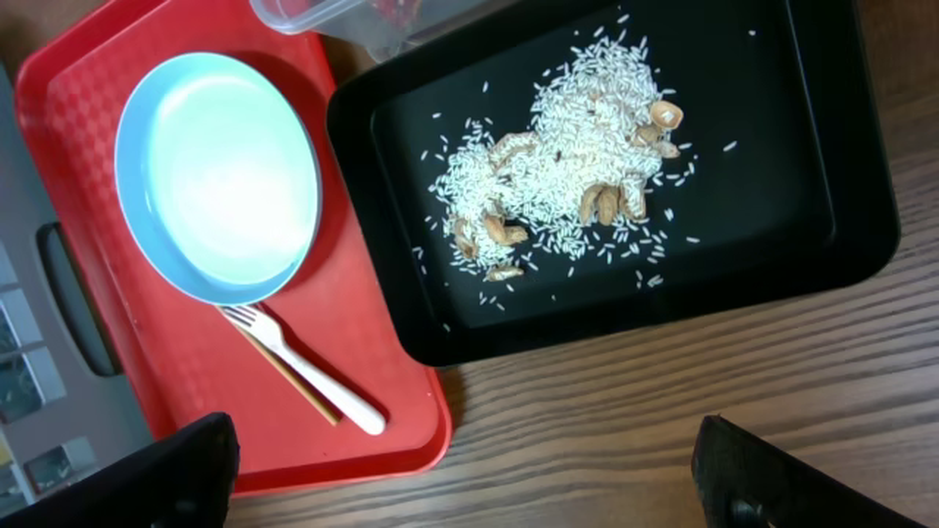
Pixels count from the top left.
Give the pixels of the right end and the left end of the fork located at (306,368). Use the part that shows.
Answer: (382,431) and (228,302)
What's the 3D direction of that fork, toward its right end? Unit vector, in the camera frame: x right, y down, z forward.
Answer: [0.79, 0.60, -0.12]
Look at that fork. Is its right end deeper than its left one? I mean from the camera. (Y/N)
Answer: N
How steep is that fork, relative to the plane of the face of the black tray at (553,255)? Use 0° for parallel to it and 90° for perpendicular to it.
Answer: 1°
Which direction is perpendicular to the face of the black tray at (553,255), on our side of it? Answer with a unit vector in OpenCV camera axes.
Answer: [-0.28, 0.22, -0.94]
